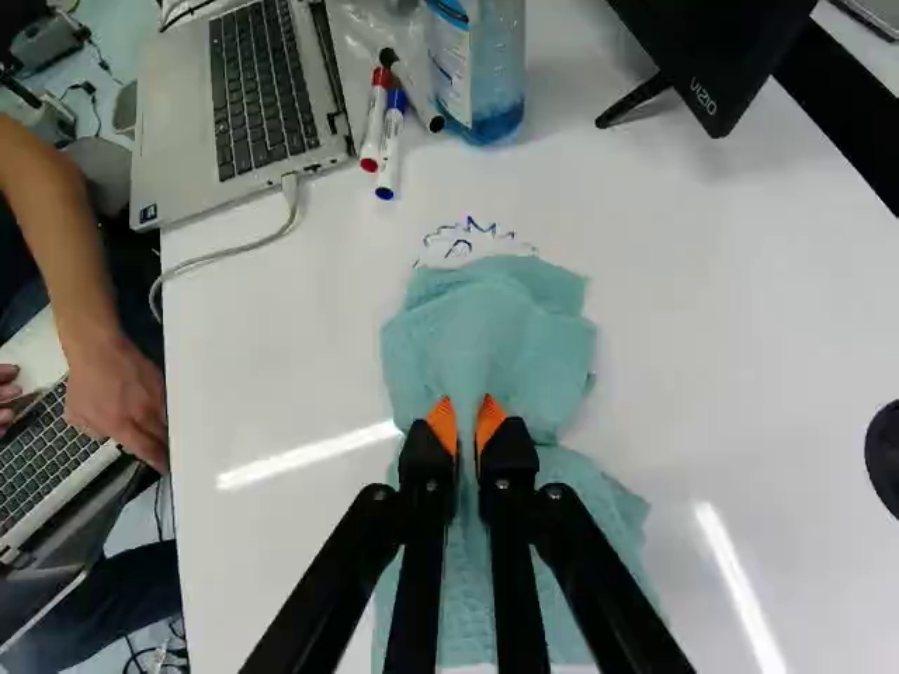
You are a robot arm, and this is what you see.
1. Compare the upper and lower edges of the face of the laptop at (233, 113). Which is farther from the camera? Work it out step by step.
Normal (right, down, forward): x=-0.13, y=-0.32, z=-0.94
Result: Upper
